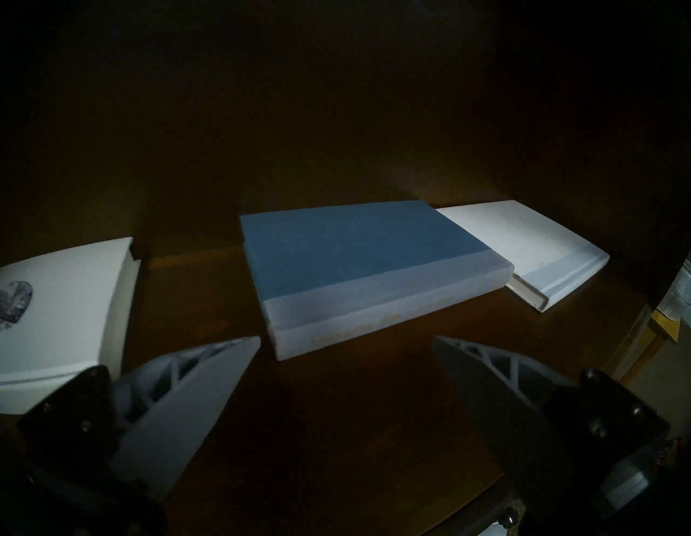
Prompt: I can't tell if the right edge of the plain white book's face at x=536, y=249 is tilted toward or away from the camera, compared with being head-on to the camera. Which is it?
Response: away

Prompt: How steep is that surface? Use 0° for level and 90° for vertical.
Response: 0 degrees

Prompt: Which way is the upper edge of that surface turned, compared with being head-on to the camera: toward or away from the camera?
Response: away

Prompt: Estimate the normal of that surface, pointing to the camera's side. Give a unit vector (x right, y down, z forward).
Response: [0.10, -0.80, -0.60]

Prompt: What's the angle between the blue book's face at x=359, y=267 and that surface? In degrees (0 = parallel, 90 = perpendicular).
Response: 1 degree

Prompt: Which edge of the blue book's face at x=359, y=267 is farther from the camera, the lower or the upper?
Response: the upper edge

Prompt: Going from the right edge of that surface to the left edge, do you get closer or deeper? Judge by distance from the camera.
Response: closer

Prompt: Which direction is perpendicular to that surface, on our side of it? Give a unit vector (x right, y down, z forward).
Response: [0.12, -0.78, -0.61]

